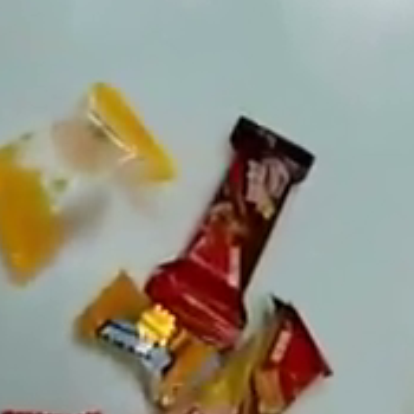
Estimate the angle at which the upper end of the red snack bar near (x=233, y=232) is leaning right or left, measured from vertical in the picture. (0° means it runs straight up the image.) Right by 27 deg
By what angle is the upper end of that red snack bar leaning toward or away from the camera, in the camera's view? Away by 35 deg
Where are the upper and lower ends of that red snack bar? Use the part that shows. (x=280, y=132) and (x=181, y=329)
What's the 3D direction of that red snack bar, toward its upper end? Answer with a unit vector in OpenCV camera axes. [0.41, -0.72, 0.56]
